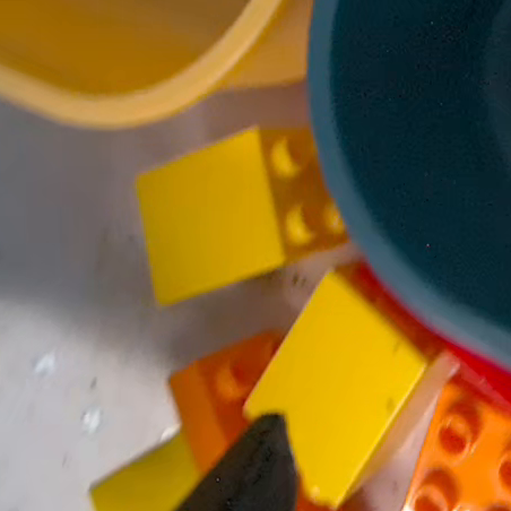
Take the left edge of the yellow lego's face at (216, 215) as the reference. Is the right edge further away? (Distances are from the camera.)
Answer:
Nope.
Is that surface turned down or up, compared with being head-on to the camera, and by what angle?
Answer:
8° down.
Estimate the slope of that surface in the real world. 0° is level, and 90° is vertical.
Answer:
2°.
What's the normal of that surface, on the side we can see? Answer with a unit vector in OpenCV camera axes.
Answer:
(-0.57, 0.15, -0.81)
